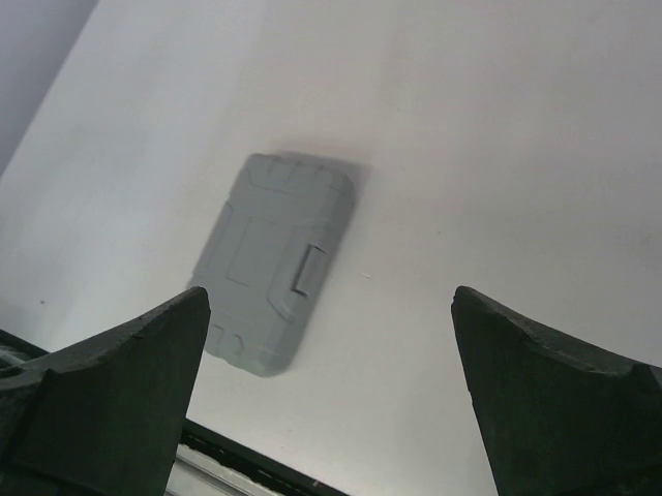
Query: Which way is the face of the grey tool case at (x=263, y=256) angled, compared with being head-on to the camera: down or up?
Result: up
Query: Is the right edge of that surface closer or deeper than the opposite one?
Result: closer
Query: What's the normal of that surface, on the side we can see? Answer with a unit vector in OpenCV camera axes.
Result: (-0.35, -0.33, -0.88)
